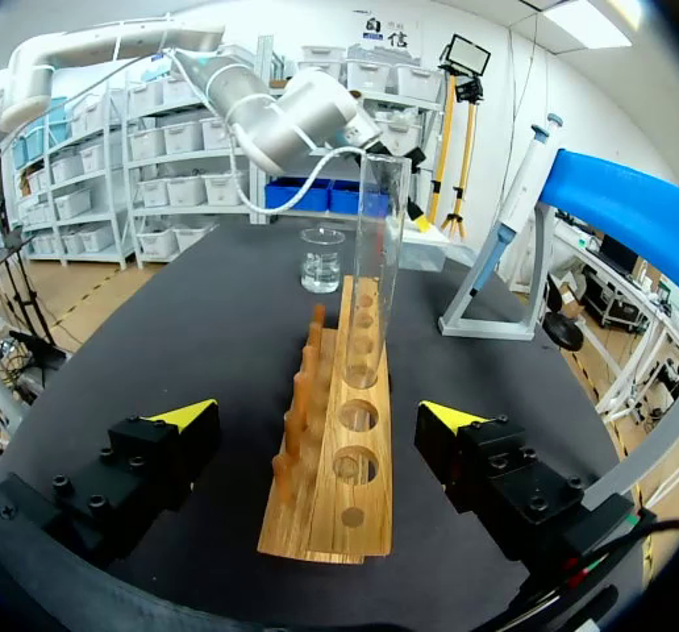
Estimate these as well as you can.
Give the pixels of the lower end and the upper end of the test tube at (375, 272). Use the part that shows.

(358, 388) and (386, 156)

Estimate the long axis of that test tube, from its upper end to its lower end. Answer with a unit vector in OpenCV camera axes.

(-0.07, 0.86, 0.51)

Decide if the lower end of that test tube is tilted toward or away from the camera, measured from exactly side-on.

Away.

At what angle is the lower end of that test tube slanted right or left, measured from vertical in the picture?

7 degrees left.

